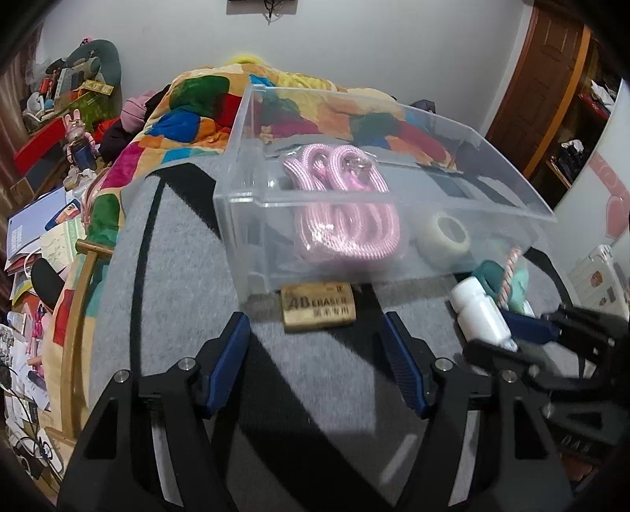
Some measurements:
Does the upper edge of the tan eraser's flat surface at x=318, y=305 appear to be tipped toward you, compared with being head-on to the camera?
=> no
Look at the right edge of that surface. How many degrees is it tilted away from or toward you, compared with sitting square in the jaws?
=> away by 6 degrees
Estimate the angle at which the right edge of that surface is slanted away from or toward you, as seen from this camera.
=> away by 8 degrees
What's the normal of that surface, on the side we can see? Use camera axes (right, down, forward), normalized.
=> (0.12, -0.54, -0.83)
